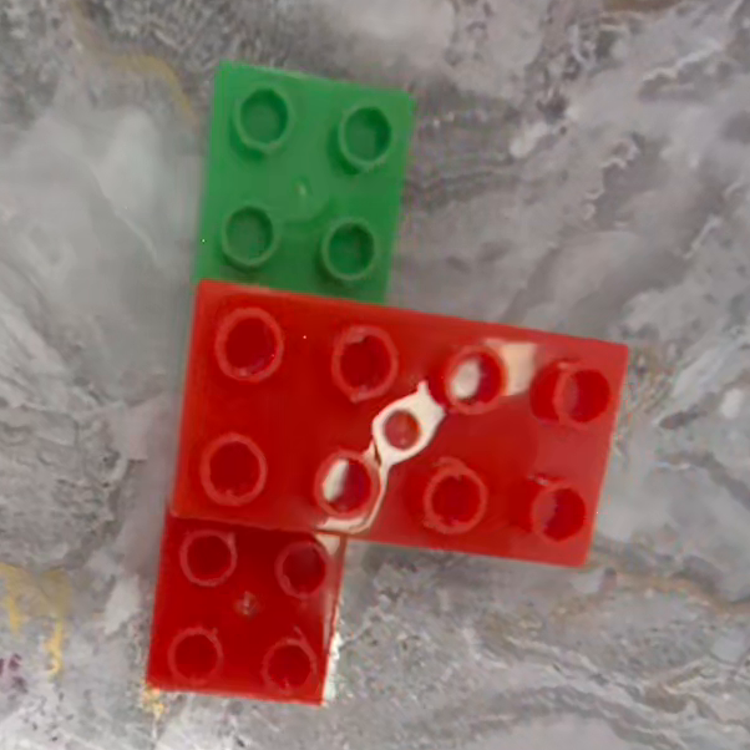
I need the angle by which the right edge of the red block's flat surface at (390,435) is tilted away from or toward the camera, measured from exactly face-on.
Away by 17°
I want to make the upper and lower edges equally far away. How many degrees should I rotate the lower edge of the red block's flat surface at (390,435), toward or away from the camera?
Turn it toward the camera by 6°
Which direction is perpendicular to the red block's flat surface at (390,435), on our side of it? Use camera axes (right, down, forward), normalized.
x=0.28, y=0.04, z=-0.96
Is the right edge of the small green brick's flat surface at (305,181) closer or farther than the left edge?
Farther
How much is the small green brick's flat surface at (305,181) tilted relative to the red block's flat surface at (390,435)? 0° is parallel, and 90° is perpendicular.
1°
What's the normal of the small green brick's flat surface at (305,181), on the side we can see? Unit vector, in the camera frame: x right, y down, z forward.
x=0.27, y=0.03, z=-0.96
